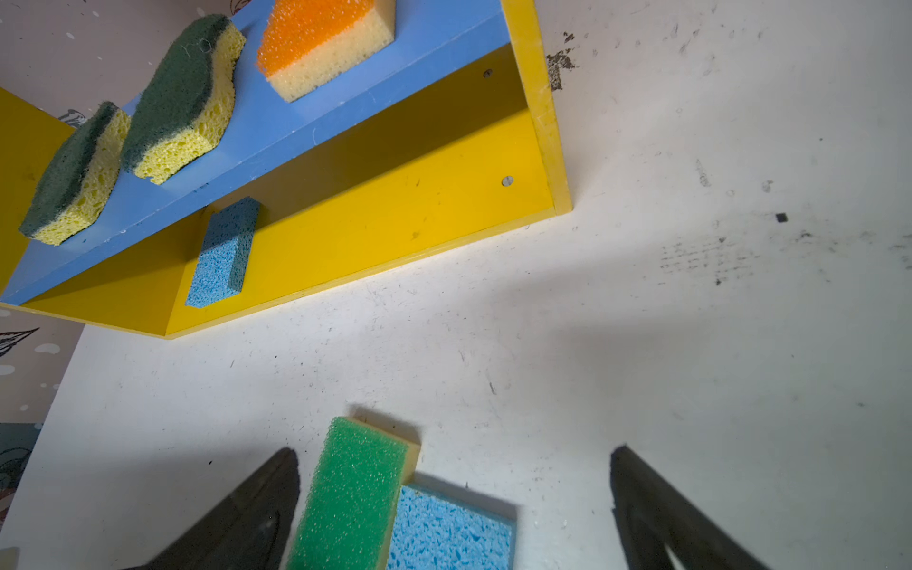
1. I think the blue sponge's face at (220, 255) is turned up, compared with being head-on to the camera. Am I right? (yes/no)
yes
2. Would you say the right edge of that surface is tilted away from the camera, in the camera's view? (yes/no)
no
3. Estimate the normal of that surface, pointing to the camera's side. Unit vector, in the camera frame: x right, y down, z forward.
(-0.41, -0.34, -0.84)
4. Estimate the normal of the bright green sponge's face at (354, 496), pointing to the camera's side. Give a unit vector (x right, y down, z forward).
(-0.40, -0.34, -0.85)
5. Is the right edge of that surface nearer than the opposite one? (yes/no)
yes
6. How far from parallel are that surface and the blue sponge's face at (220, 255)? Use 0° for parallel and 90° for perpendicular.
1 degree
